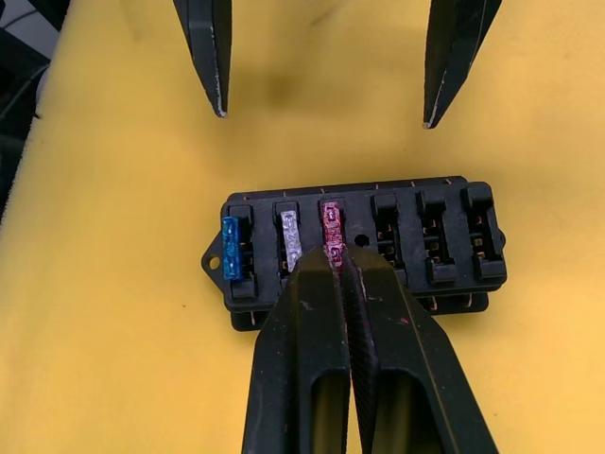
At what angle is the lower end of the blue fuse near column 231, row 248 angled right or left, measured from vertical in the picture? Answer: Right by 4°
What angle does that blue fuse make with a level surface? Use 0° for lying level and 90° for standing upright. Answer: 3°
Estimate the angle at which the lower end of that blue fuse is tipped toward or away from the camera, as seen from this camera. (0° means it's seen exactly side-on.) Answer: Toward by 6°
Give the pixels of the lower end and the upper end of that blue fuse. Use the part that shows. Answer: column 233, row 280 and column 229, row 216
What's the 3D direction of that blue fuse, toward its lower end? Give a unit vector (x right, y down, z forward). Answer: [0.09, 0.98, -0.15]
